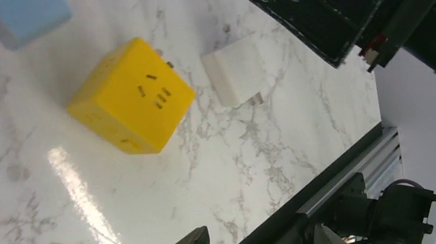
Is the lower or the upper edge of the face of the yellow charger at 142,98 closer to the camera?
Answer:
the lower edge
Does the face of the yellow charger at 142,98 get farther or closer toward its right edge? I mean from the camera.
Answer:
farther
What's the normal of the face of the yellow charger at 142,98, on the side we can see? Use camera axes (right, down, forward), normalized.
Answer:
(0.63, -0.09, -0.77)
